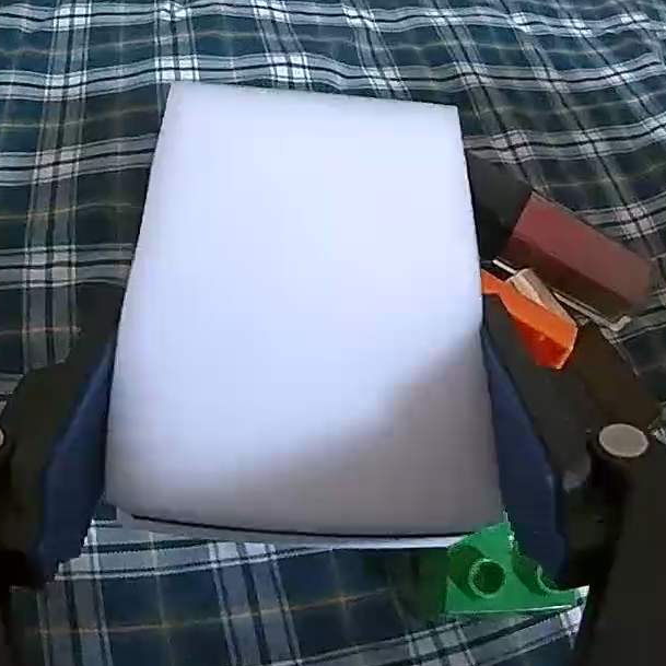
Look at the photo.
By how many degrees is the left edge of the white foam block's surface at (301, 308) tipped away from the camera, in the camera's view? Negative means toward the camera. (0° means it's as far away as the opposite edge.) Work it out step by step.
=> Normal (right, down, forward): (0.14, -0.36, -0.92)
Result: -6
